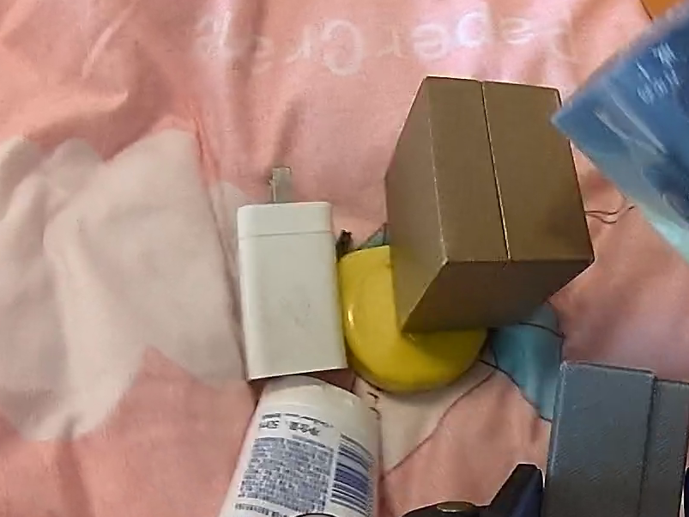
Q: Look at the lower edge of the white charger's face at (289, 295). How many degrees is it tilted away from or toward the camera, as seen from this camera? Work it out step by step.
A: Normal (right, down, forward): (0.19, -0.19, -0.96)
Result: Toward by 8°
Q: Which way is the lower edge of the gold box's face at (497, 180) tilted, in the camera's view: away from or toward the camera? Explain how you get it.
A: Normal (right, down, forward): (0.07, -0.43, -0.90)
Result: Toward
